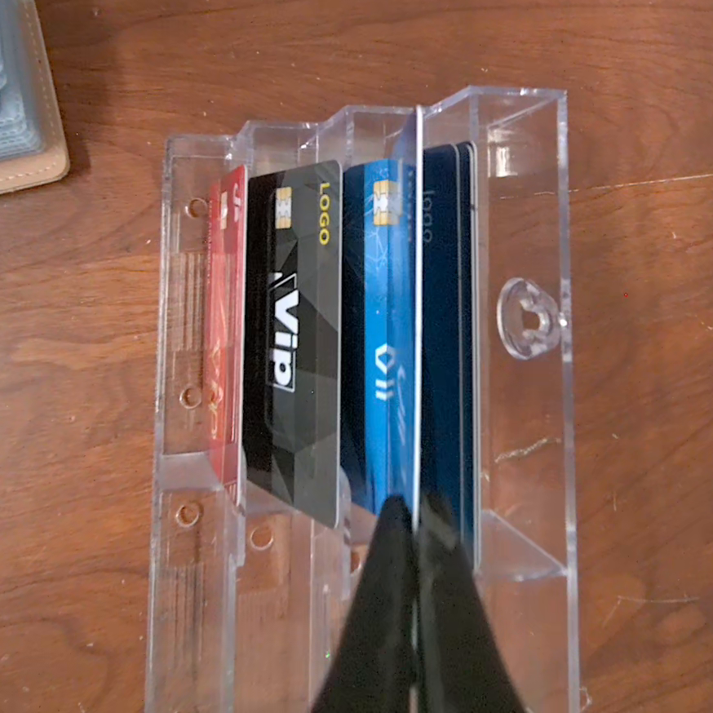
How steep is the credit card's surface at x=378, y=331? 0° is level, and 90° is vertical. 60 deg
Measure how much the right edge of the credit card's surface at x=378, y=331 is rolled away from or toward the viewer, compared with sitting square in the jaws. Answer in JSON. {"direction": "toward", "degrees": 45}
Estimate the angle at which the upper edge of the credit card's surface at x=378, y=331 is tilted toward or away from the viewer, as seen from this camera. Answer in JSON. {"direction": "toward", "degrees": 4}
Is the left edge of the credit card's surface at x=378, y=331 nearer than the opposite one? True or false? False
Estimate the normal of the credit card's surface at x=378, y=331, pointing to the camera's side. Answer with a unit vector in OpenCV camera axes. (-0.78, 0.07, -0.63)
